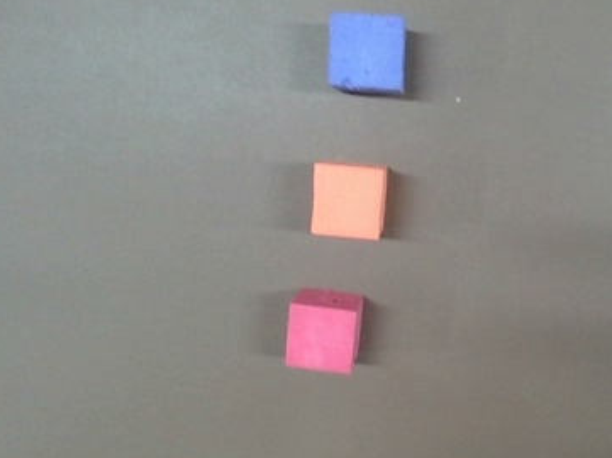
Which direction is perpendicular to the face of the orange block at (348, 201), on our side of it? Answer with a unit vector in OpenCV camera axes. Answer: (-0.16, 0.14, -0.98)
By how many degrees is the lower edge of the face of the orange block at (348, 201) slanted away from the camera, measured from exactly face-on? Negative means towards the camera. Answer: 5
